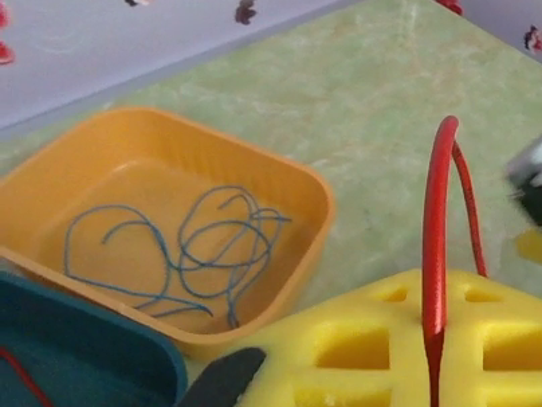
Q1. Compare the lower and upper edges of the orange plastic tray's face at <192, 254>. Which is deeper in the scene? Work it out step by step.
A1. Normal (right, down, forward): (-0.05, -0.61, -0.79)
Result: Upper

